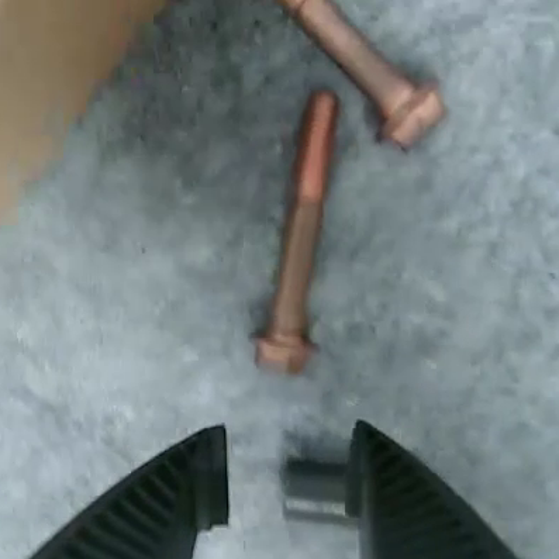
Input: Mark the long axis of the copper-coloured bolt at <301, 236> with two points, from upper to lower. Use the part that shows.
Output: <325, 90> and <280, 372>
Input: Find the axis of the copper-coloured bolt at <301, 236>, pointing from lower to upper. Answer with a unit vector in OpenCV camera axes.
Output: x=0.15, y=-0.99, z=-0.03
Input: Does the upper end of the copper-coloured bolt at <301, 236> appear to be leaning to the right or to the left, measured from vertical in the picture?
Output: to the right
